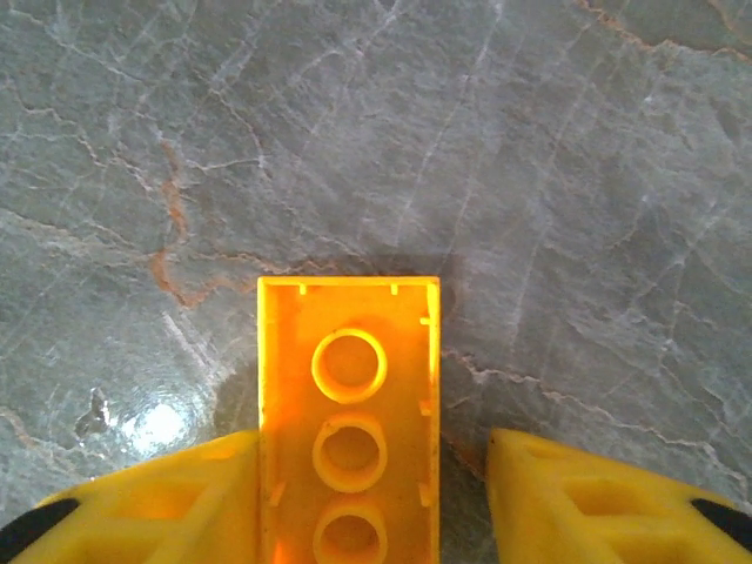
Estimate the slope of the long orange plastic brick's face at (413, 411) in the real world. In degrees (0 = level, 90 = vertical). 1°
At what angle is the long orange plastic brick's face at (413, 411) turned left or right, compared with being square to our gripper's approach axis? Right by 1°
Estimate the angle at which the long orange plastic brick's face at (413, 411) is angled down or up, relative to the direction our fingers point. Up by 26°
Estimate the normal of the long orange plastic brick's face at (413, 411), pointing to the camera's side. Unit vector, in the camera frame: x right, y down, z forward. [0.00, 0.01, -1.00]
